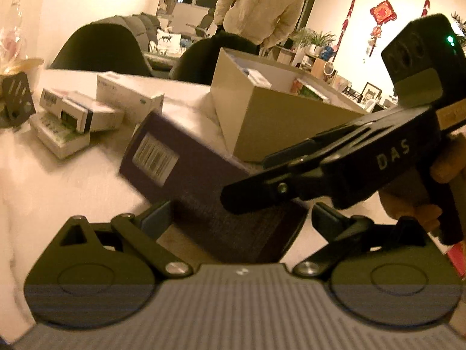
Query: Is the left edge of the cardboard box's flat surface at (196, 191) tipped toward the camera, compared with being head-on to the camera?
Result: No
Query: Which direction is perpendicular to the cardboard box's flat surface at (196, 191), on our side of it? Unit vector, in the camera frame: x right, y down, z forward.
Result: [-0.27, -0.04, -0.96]
